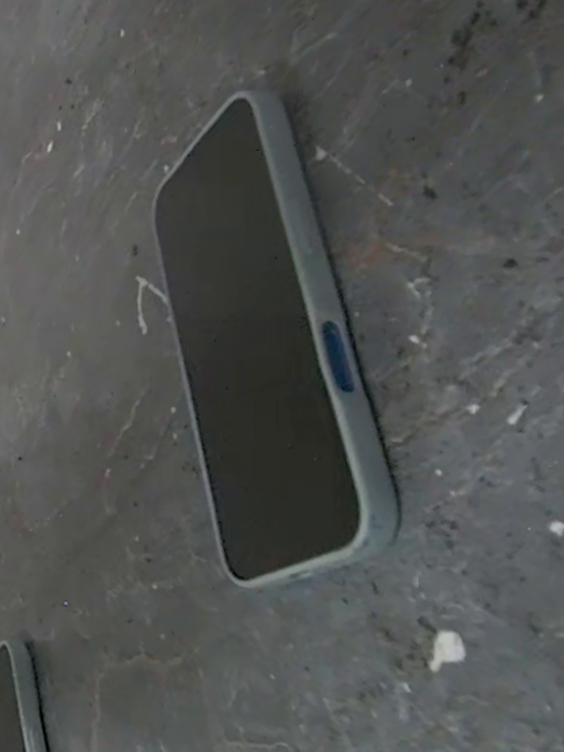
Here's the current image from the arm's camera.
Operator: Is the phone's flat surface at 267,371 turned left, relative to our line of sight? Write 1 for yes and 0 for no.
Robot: 1
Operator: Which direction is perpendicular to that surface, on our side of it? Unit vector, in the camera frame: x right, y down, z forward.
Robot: (-0.82, -0.01, -0.57)
